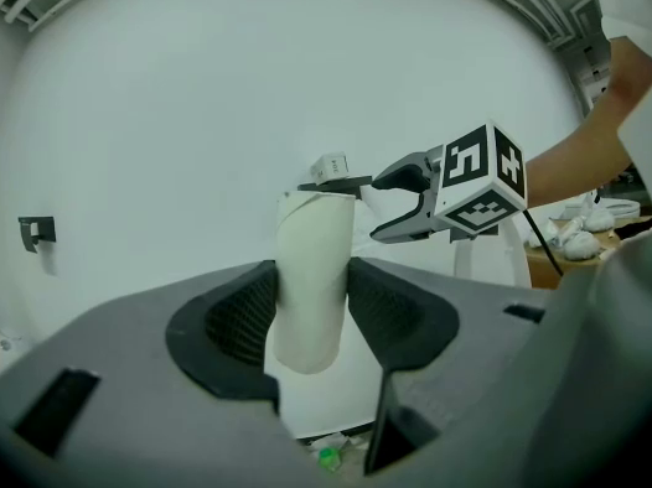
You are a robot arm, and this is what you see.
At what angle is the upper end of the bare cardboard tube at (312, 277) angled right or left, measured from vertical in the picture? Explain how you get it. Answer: Ends: upper (319, 192); lower (303, 373)
Result: 5° right
